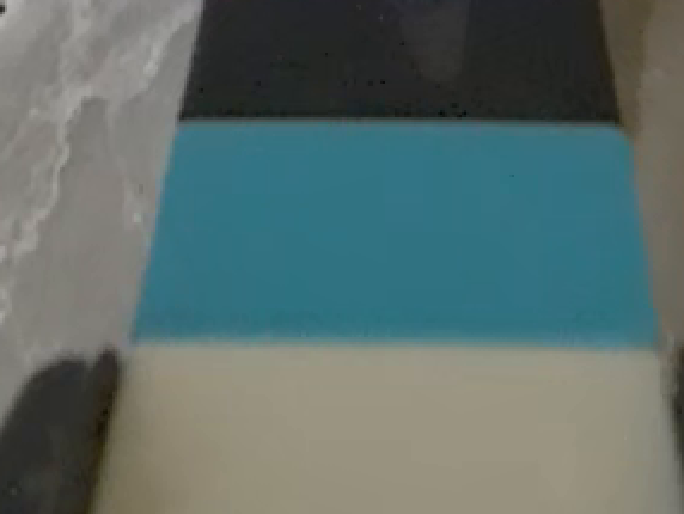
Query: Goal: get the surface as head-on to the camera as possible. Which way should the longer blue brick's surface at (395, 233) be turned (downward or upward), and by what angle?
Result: Turn it 51 degrees down
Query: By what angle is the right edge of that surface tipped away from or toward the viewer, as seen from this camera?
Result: 1 degree away
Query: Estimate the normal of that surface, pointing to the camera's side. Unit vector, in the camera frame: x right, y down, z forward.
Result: [-0.01, -0.77, -0.63]
